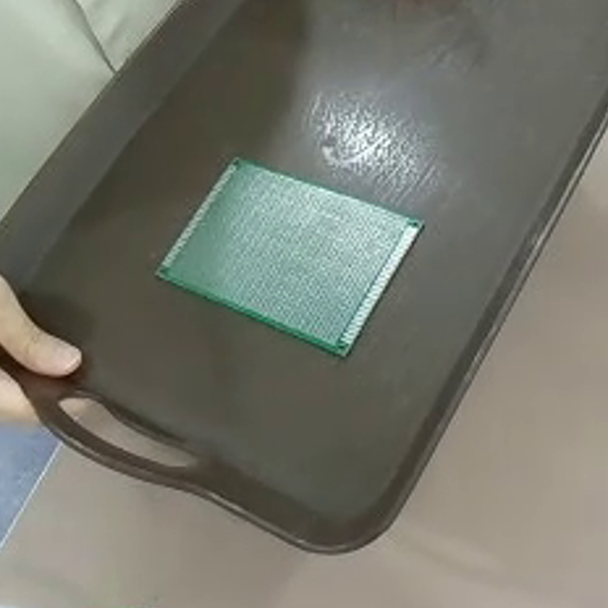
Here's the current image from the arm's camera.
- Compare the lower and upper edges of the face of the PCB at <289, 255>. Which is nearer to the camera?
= The lower edge.
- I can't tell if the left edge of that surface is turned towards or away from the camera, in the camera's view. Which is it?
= Away from the camera.
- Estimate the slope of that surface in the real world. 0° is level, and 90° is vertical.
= 5 degrees.
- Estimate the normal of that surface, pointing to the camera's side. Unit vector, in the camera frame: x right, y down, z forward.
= [-0.30, -0.45, -0.84]
